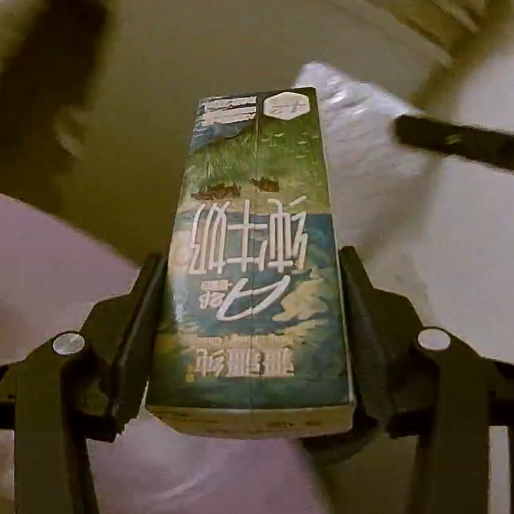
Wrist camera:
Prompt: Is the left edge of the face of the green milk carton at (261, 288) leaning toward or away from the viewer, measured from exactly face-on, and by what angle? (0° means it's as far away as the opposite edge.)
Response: 6 deg away

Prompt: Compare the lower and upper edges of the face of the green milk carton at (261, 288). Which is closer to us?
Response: lower

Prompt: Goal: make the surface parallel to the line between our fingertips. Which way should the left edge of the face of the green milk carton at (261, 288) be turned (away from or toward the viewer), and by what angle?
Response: turn it 7 deg toward the viewer

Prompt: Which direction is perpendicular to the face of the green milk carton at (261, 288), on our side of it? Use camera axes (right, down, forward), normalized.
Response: [-0.10, -0.51, -0.85]

